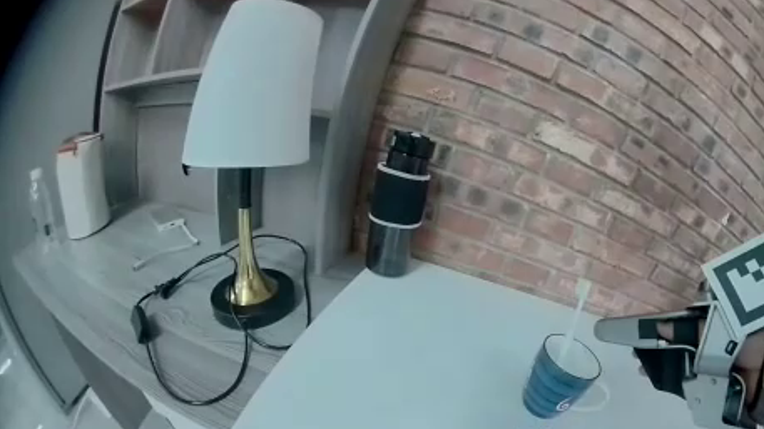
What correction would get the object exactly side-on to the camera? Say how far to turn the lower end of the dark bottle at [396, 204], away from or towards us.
Turn it 14 deg towards us.
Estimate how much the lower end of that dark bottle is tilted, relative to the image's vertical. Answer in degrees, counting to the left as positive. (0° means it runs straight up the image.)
13
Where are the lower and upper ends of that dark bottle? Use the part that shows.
[383, 276] and [416, 132]
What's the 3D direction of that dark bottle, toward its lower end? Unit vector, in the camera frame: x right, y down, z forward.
x=-0.19, y=0.94, z=0.27
